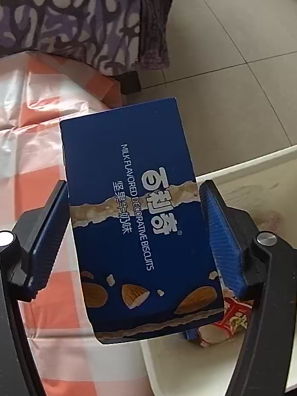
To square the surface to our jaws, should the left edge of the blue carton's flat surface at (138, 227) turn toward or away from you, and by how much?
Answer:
turn it toward me by 3°
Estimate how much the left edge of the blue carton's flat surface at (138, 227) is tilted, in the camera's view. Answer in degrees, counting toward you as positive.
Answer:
-2
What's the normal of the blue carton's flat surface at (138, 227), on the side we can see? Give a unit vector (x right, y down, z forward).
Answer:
x=0.00, y=-0.18, z=-0.98
